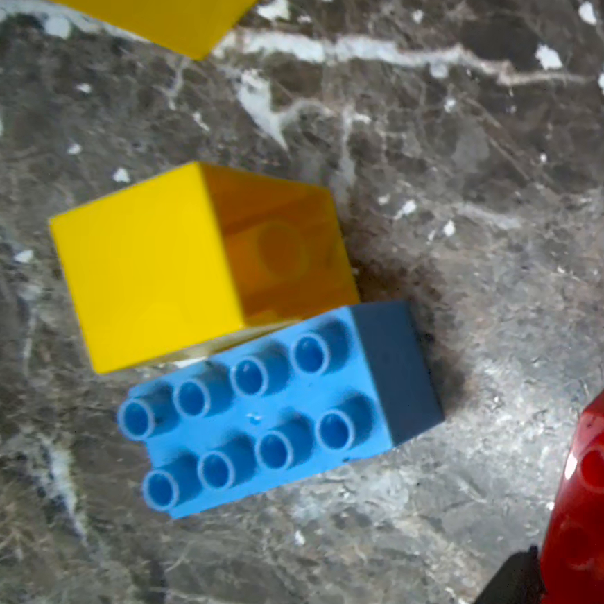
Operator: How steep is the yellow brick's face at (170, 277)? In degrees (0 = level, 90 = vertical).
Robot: 1°
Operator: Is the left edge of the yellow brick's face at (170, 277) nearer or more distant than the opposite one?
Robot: more distant
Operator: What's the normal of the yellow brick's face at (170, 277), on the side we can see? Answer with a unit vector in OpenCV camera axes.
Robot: x=-0.70, y=0.08, z=-0.71
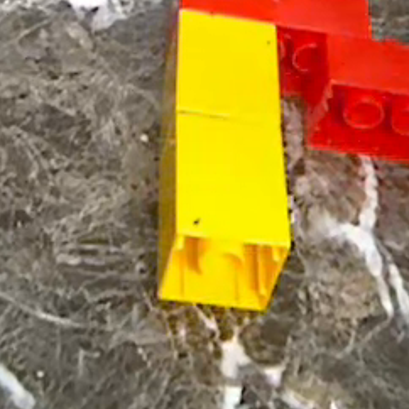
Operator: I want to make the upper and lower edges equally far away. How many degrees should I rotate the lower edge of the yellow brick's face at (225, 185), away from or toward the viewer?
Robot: turn it 37° away from the viewer
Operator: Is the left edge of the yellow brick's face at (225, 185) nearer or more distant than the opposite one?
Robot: nearer
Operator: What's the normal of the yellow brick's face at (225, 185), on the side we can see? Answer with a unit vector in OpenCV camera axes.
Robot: x=0.19, y=-0.58, z=-0.79
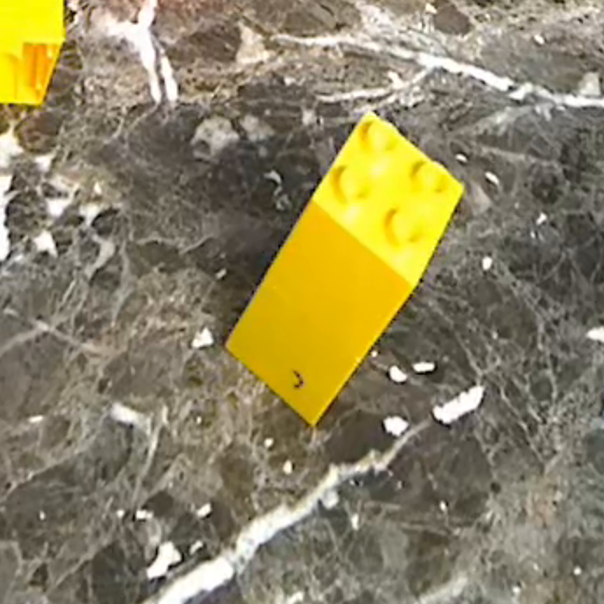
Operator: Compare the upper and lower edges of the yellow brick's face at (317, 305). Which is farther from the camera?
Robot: lower
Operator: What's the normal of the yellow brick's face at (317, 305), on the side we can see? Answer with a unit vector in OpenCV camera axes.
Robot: x=-0.48, y=0.70, z=-0.53
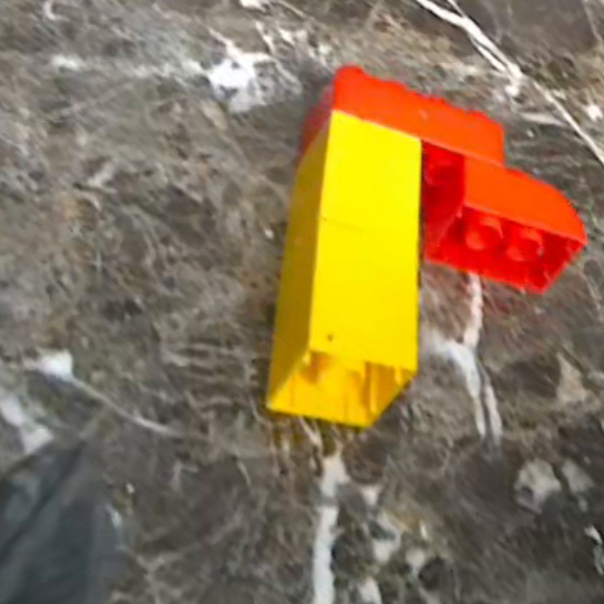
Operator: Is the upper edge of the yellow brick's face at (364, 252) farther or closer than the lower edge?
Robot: farther
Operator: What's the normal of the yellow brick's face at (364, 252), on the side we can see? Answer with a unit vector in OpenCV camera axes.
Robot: x=0.34, y=-0.49, z=-0.80
